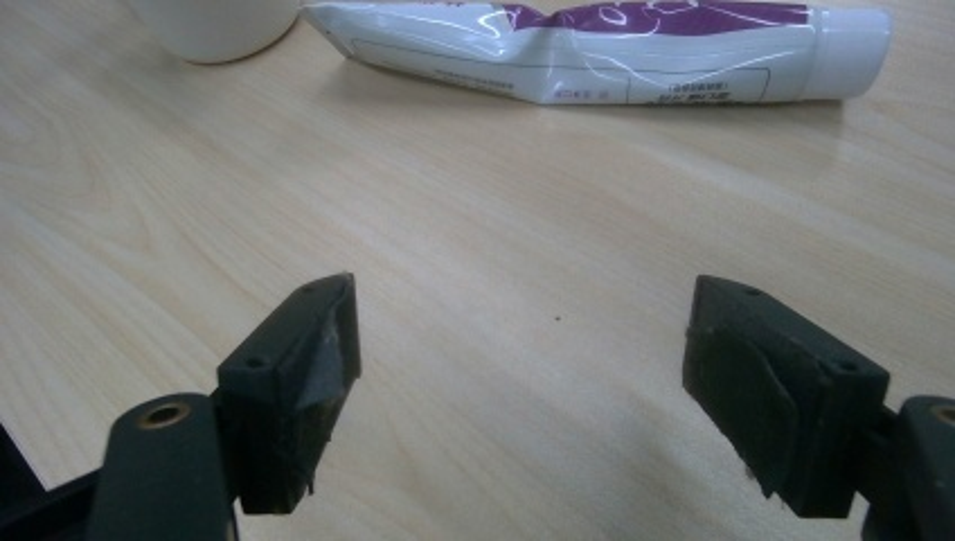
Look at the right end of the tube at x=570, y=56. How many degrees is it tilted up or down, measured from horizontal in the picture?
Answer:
down by 3 deg
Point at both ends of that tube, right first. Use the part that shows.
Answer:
x=878, y=73 and x=307, y=42
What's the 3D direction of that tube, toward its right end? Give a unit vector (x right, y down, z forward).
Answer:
x=0.97, y=0.14, z=-0.18
